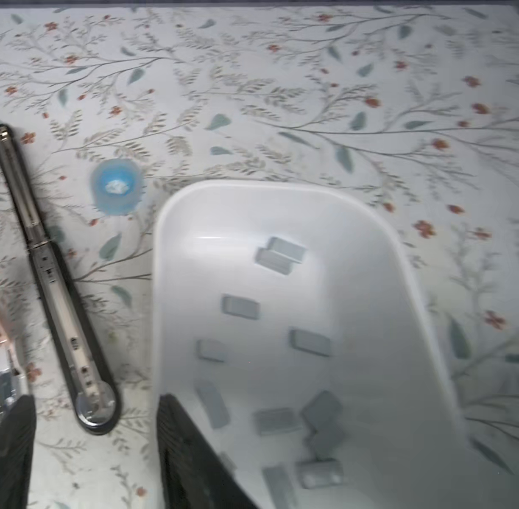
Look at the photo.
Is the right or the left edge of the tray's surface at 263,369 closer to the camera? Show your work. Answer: Normal (right, down, forward): x=0.38, y=-0.38, z=-0.85
Result: The left edge
